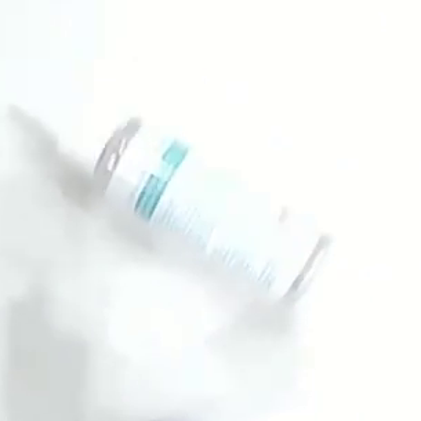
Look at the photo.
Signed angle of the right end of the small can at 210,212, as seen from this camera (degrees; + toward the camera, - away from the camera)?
3
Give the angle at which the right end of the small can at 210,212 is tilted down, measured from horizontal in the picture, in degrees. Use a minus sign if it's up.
31
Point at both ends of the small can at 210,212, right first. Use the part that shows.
314,273 and 102,148
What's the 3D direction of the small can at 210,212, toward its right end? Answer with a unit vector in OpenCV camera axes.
x=0.86, y=0.51, z=-0.06
